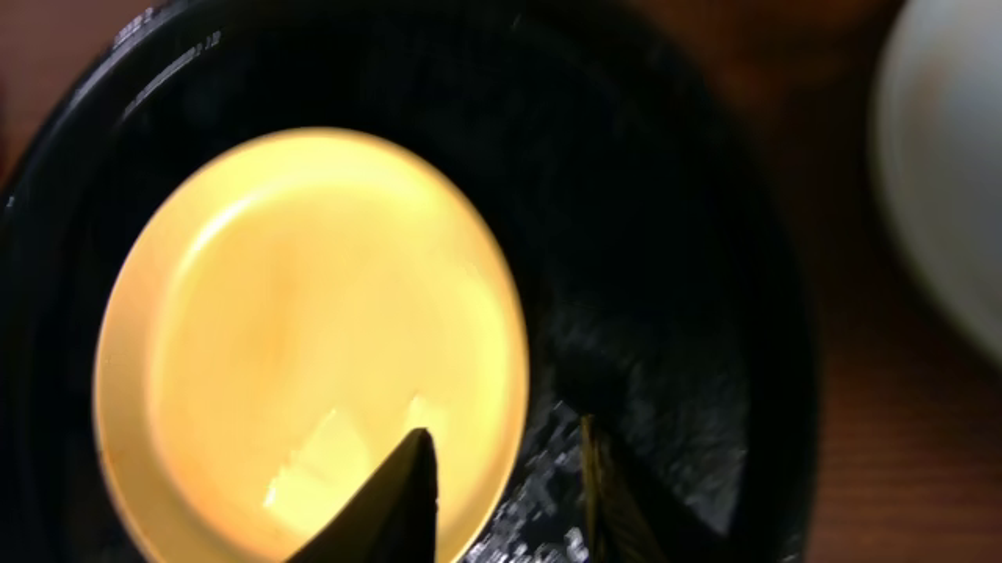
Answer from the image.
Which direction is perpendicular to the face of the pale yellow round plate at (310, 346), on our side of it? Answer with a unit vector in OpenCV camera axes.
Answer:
(-0.21, -0.11, -0.97)
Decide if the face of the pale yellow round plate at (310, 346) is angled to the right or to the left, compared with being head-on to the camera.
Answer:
left
